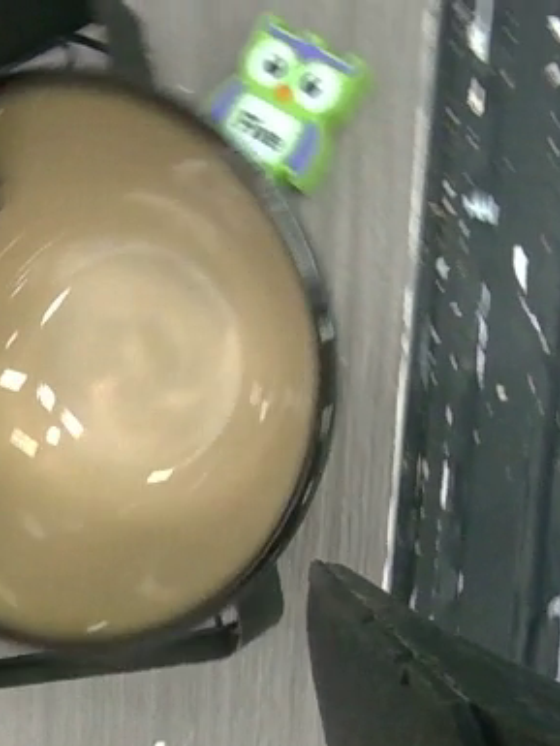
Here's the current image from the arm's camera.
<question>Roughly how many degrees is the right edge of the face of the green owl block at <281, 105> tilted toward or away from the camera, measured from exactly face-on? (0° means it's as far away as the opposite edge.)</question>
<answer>17 deg toward.</answer>
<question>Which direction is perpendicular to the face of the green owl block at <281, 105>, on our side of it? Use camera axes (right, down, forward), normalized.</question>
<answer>x=-0.27, y=-0.05, z=-0.96</answer>
